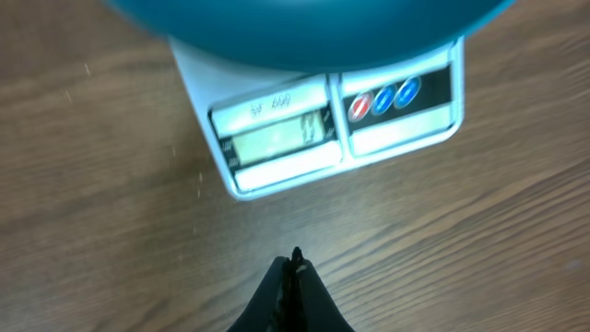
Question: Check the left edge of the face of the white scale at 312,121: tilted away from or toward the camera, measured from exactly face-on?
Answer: toward the camera

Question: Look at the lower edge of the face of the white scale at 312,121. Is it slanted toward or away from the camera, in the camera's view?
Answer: away from the camera

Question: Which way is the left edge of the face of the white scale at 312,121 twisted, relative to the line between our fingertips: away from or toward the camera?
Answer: toward the camera

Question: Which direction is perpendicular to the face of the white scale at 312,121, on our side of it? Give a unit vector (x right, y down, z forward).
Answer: [0.14, 0.40, -0.90]

